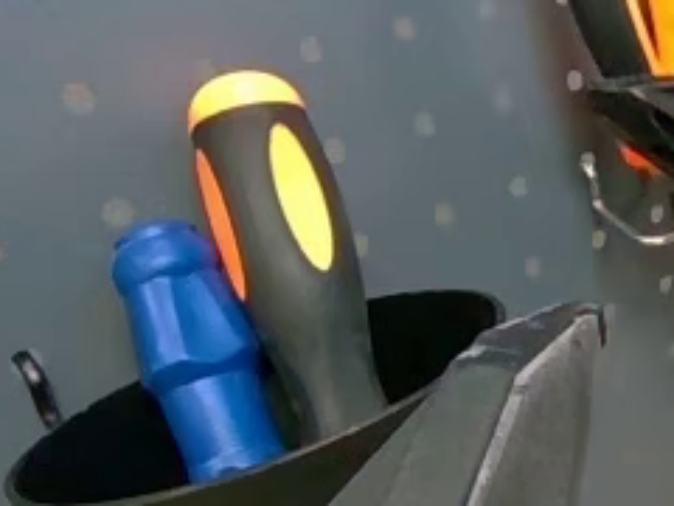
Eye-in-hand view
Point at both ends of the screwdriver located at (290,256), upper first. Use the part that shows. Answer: (231,73) and (347,431)
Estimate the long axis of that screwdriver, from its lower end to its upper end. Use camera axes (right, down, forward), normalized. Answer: (-0.28, -0.95, 0.16)
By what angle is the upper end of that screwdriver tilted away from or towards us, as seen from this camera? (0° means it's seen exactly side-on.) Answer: 10° away from us
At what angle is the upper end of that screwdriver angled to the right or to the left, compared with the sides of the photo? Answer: 18° to the left
